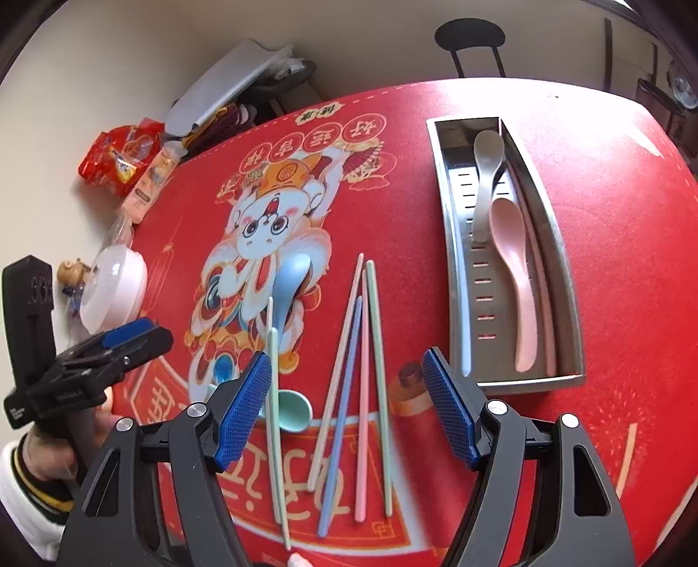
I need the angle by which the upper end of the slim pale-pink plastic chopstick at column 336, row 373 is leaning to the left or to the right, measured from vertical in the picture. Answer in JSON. {"direction": "right", "degrees": 12}
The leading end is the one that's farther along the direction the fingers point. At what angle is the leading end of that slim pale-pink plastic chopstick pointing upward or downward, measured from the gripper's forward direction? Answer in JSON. {"direction": "up", "degrees": 54}
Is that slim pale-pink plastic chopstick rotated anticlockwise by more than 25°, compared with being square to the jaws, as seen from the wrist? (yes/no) no
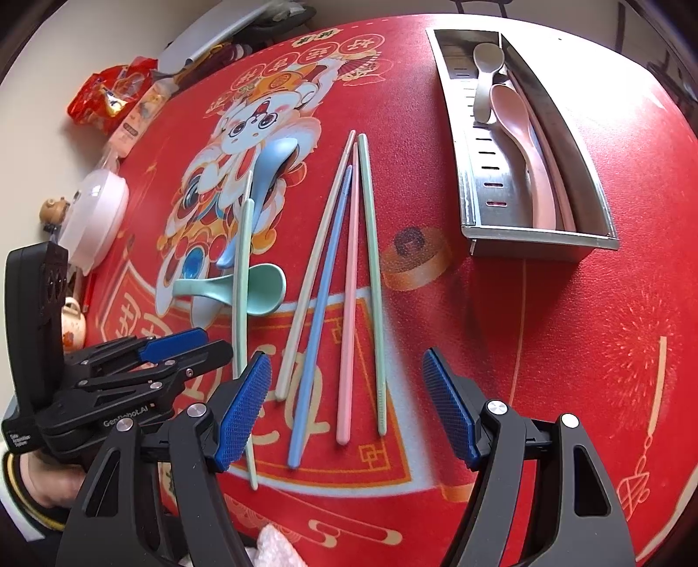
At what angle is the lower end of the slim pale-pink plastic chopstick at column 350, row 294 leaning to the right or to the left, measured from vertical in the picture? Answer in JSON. {"direction": "left", "degrees": 3}
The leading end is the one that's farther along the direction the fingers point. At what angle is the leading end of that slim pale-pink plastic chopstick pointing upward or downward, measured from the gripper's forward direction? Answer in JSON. {"direction": "up", "degrees": 60}
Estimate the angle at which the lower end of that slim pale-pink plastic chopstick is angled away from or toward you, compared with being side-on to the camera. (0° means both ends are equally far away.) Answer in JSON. {"direction": "toward", "degrees": 21}
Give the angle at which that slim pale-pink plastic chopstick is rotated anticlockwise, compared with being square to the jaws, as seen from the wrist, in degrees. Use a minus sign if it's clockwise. -4
